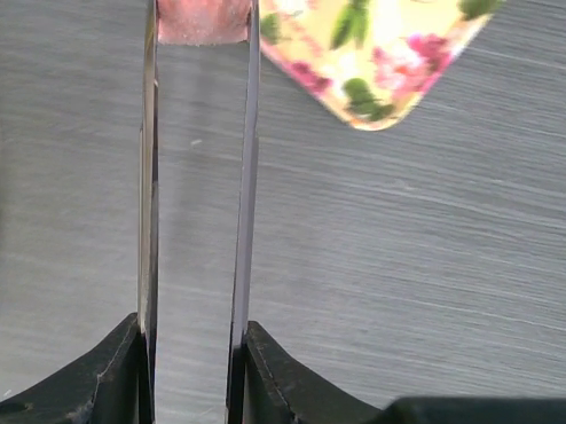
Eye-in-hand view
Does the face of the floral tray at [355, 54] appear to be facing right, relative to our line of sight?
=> yes
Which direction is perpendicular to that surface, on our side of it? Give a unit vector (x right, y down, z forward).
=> [0.19, 0.05, -0.98]
